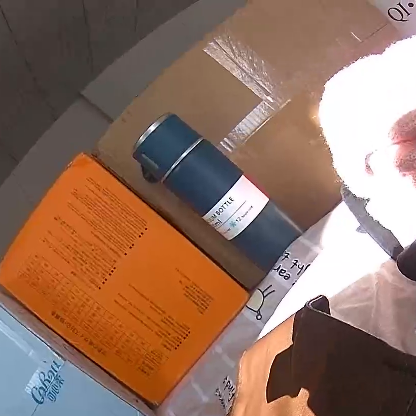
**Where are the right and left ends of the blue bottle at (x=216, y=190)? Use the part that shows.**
(x=286, y=253) and (x=146, y=130)

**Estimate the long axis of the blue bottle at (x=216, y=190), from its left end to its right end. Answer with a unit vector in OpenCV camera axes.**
x=0.75, y=0.66, z=0.05

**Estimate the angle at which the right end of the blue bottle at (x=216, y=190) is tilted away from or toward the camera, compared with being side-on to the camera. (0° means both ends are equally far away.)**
away by 2 degrees

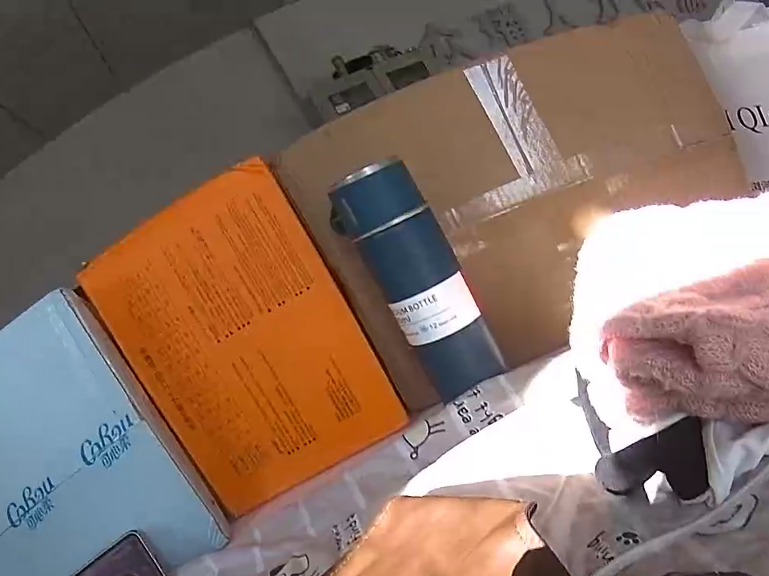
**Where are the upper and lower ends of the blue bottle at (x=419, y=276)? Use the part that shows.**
(x=358, y=169) and (x=477, y=386)

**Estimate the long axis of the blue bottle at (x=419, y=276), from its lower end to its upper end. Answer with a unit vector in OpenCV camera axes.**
x=-0.48, y=-0.87, z=-0.10

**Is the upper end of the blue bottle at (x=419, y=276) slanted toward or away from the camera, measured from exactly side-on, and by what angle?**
toward by 7 degrees

